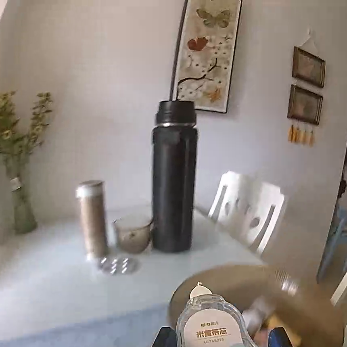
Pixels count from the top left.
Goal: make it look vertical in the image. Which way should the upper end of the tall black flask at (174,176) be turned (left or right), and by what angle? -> Turn it 1° left
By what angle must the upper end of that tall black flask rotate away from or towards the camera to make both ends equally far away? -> Turn it 8° away from the camera
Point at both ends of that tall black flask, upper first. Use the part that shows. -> (177,100) and (173,252)
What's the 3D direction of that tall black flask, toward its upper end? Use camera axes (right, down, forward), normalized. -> [0.01, -0.99, -0.11]
